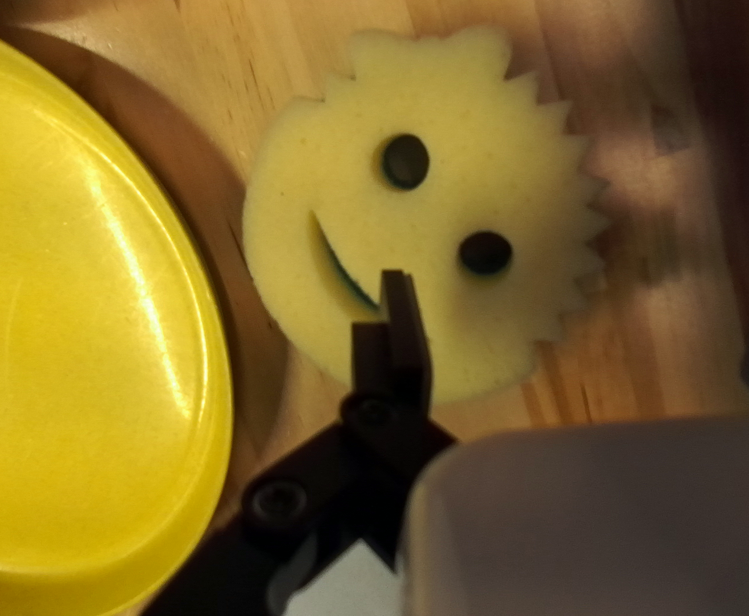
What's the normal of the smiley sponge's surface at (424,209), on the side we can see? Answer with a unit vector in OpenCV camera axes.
x=-0.16, y=0.27, z=-0.95
